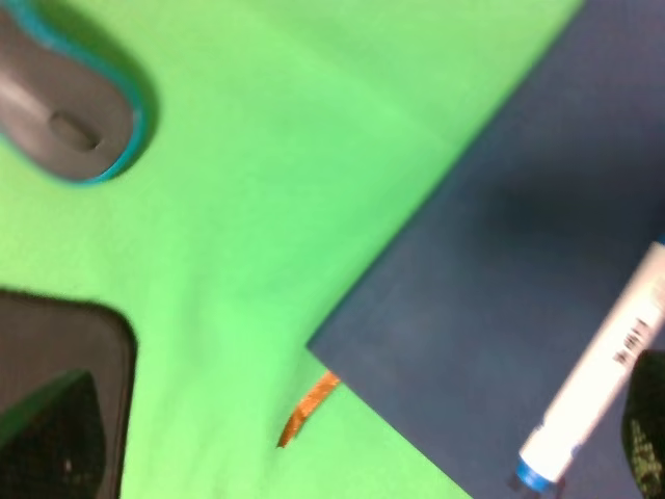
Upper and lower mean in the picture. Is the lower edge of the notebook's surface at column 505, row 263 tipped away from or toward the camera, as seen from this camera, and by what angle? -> Away by 5°
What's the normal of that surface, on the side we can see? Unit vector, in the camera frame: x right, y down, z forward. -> [-0.16, 0.06, -0.99]
